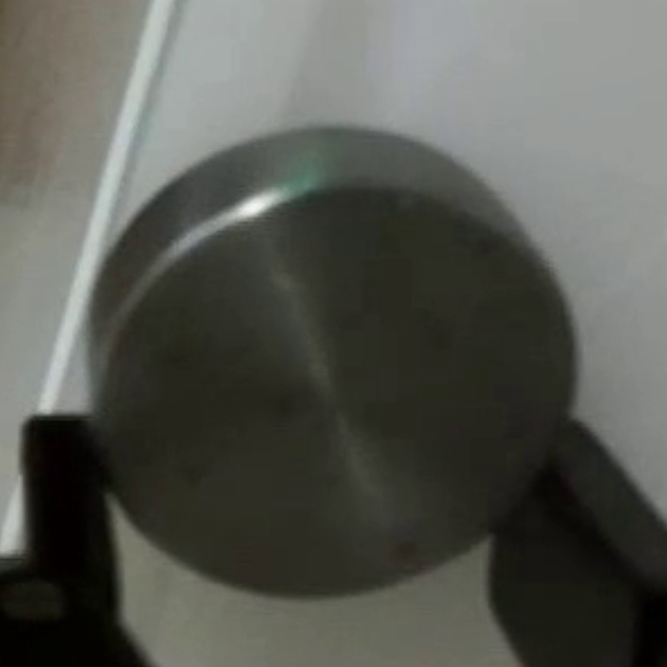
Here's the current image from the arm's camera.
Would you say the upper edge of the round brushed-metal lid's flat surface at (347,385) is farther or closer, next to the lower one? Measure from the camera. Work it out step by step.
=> Normal (right, down, forward): [0.15, 0.38, -0.91]
Result: closer
